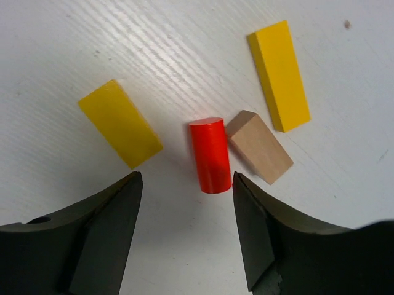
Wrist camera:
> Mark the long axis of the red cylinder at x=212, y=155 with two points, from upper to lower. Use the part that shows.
x=207, y=118 and x=216, y=193
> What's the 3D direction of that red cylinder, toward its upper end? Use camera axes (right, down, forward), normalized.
x=-0.13, y=-0.95, z=-0.29
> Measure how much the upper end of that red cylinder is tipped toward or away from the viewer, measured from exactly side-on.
20° toward the viewer
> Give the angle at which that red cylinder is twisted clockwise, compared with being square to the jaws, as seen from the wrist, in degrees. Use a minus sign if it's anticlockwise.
-9
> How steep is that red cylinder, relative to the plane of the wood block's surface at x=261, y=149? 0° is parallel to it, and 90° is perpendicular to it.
1°
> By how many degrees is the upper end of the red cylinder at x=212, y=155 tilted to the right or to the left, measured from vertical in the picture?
7° to the left
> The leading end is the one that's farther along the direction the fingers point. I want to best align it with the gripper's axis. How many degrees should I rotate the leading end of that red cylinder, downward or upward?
turn it 57° downward
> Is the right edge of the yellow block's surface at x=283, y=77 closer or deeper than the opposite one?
deeper
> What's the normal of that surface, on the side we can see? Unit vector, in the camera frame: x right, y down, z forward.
x=0.23, y=0.23, z=-0.95
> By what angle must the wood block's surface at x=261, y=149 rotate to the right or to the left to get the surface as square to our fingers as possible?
turn it 16° to the left
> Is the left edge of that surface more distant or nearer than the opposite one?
nearer
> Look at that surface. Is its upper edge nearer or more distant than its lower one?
nearer
